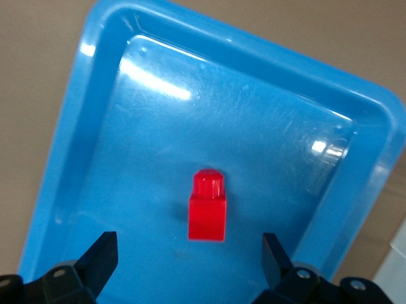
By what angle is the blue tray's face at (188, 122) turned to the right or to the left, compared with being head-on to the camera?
6 degrees left
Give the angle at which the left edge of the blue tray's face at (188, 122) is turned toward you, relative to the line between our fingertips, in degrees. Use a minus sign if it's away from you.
-2
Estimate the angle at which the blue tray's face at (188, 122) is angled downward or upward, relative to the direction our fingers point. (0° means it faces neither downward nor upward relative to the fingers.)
6 degrees down
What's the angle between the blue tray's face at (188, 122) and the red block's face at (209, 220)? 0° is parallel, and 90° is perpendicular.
2 degrees
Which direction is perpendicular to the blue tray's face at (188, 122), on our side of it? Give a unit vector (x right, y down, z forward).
x=-0.04, y=0.18, z=-0.98
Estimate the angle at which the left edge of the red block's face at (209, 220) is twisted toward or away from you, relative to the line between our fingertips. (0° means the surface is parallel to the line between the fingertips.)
1 degree away
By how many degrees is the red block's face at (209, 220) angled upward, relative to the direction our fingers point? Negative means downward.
-4
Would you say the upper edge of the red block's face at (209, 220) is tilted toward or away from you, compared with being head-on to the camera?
toward
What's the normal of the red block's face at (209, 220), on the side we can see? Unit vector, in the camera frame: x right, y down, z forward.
x=-0.03, y=0.14, z=-0.99
